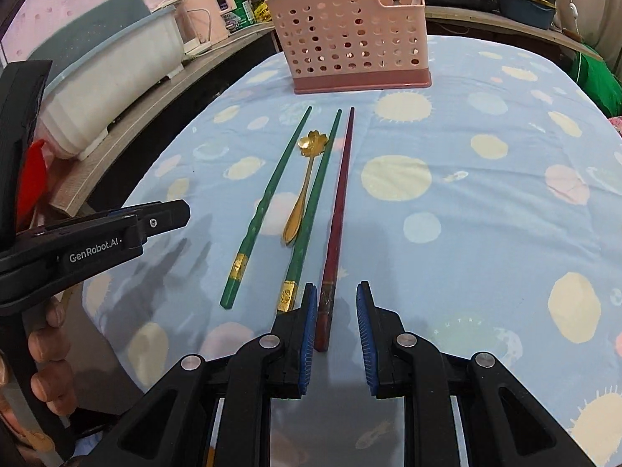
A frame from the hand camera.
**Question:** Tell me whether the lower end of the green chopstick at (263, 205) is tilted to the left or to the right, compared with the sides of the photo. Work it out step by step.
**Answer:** Ends: lower (224, 308); upper (311, 106)
Result: to the left

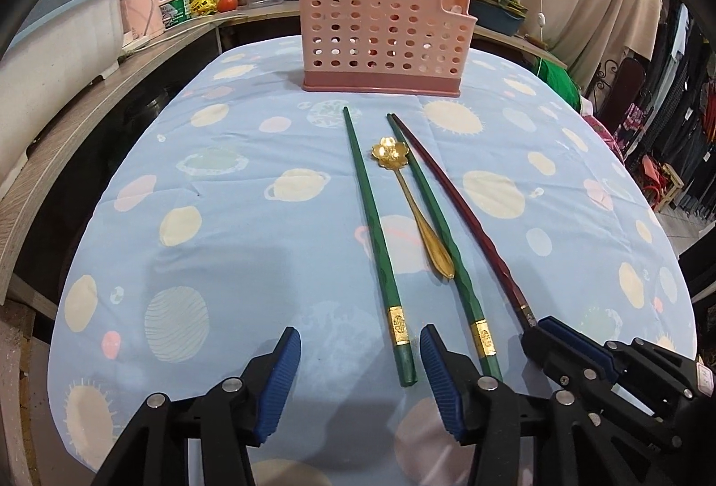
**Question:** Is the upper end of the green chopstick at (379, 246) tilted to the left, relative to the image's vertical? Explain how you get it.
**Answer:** Ends: upper (344, 107); lower (409, 386)
Result: yes

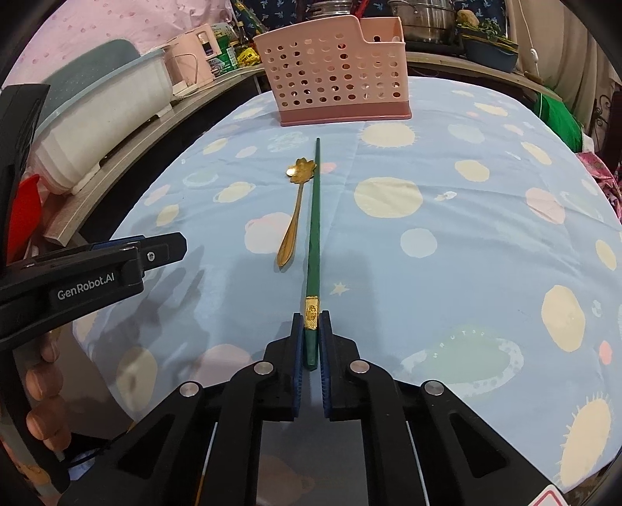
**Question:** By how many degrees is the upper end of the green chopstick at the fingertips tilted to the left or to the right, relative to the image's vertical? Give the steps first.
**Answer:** Ends: upper (317, 138); lower (310, 370)
Result: 2° to the right

